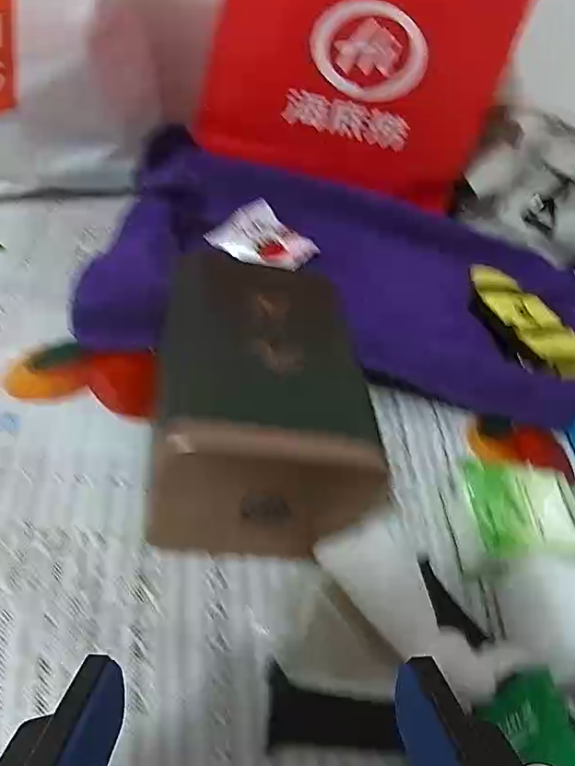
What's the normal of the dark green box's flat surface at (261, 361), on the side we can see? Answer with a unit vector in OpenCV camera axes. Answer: [0.26, -0.72, -0.64]
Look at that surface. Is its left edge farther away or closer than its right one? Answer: Closer
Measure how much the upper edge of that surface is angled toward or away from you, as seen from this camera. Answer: Away by 50 degrees
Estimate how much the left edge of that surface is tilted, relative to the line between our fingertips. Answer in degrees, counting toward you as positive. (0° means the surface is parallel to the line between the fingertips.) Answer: 12
